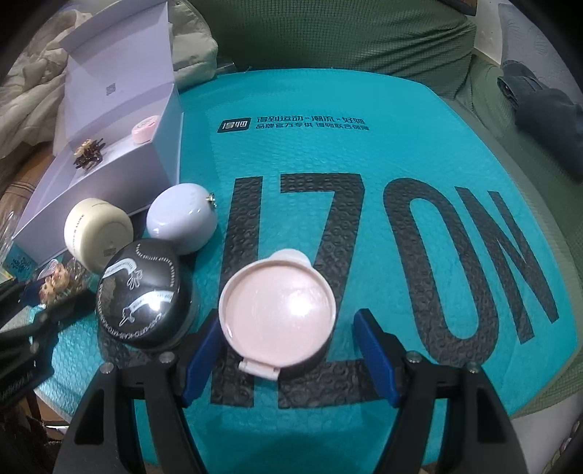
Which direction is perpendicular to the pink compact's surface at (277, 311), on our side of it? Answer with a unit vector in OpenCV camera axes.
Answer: x=-0.01, y=-0.55, z=-0.84
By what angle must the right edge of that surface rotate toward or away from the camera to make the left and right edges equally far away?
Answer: turn it away from the camera by 4 deg
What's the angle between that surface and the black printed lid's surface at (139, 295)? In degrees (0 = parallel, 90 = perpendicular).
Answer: 2 deg
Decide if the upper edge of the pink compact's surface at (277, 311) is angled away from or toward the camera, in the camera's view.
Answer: away from the camera
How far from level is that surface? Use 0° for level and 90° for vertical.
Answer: 1 deg
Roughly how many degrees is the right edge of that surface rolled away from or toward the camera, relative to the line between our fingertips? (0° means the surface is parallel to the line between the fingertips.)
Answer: toward the camera by 2 deg
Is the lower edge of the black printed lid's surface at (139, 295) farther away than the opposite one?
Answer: no
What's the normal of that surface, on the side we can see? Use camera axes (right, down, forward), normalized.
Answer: x=0.00, y=-0.58, z=-0.82
